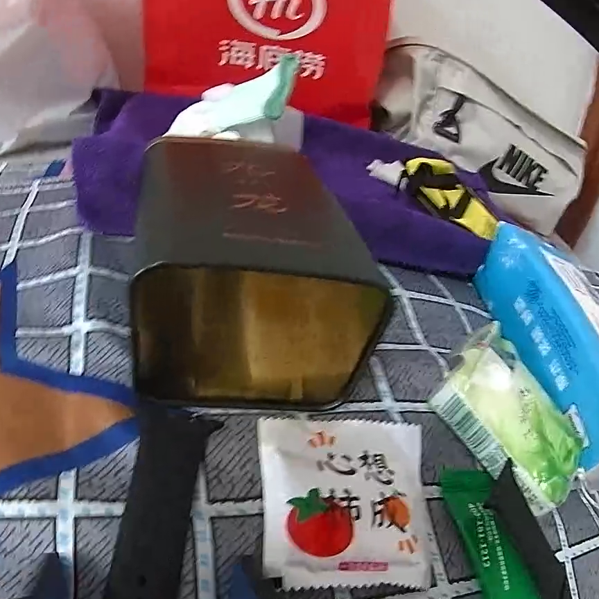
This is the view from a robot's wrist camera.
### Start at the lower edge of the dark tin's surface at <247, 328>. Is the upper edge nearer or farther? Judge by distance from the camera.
nearer

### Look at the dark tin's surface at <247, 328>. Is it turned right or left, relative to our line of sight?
right

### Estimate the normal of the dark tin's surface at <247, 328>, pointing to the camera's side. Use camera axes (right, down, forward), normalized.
x=0.19, y=0.64, z=-0.74

